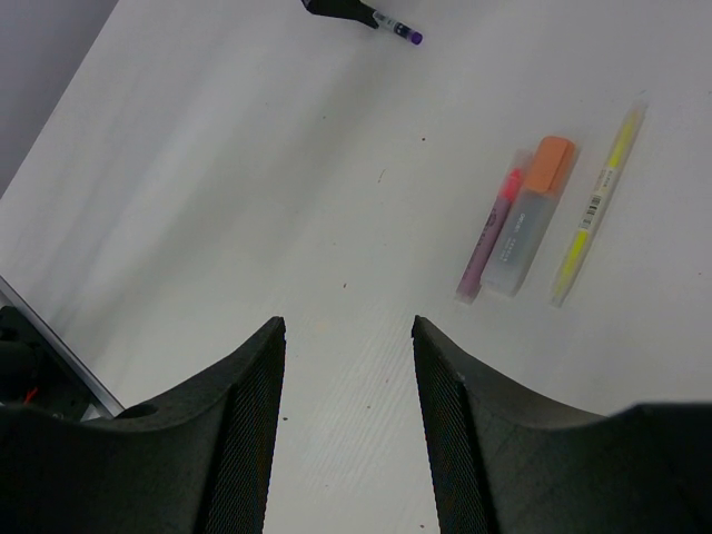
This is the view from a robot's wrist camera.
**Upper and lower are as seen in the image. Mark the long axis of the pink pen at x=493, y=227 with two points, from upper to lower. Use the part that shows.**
x=525, y=150 and x=462, y=299

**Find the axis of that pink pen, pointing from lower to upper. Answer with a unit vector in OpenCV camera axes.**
[0.42, -0.90, 0.10]

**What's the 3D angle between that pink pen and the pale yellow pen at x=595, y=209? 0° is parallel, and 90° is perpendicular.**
1 degree

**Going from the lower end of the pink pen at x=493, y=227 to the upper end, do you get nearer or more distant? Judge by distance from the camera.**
more distant

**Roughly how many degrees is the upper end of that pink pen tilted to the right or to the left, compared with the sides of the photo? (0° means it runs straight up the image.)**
to the right by 23 degrees

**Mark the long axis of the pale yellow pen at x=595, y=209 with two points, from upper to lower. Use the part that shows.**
x=641, y=101 and x=554, y=305

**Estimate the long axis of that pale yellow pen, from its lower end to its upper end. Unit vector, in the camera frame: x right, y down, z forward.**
[0.43, -0.90, 0.08]

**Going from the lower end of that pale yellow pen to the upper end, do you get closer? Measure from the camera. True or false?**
false

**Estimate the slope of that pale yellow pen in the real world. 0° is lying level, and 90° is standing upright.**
1 degree

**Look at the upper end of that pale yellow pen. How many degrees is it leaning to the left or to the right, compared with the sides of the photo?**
to the right by 23 degrees

